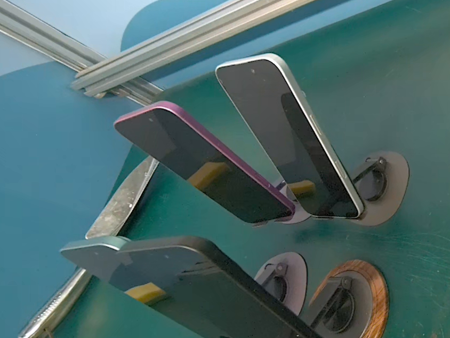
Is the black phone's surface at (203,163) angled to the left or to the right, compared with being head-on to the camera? Left.
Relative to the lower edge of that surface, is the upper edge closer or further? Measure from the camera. Closer.
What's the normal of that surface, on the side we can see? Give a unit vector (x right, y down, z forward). x=-0.42, y=0.74, z=-0.52
